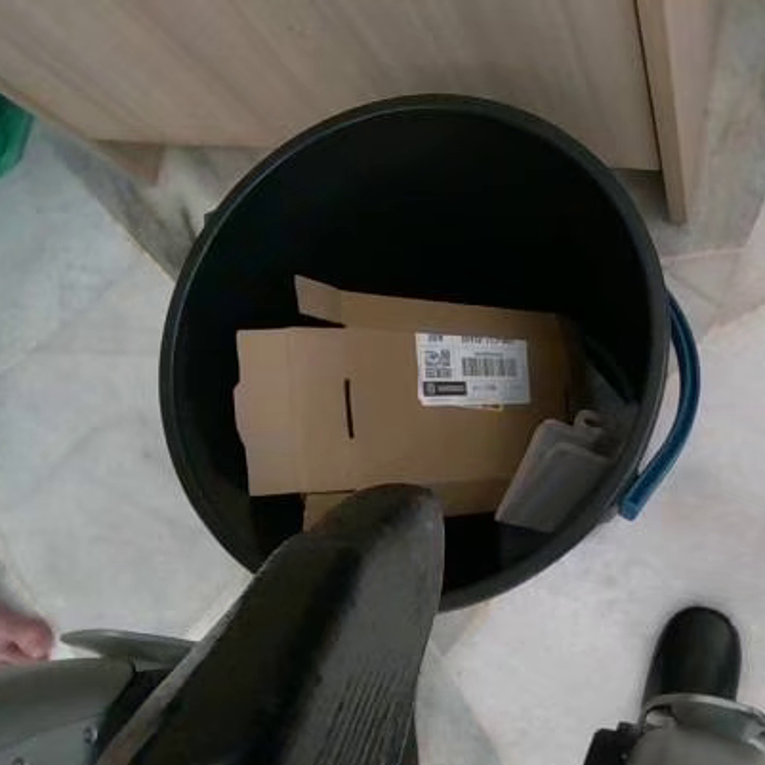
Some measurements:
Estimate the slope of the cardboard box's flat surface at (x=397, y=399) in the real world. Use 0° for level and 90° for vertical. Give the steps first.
Normal (right, down, forward): [0.41, -0.08, -0.91]
Up: [-0.43, -0.16, -0.89]
Result: 50°
